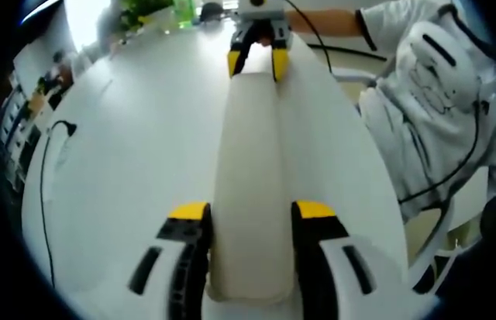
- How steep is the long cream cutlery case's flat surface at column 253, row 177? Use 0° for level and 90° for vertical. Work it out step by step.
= Normal (right, down, forward): [-0.07, -0.51, -0.86]
Up: [-0.07, -0.49, -0.87]
Result: 2°
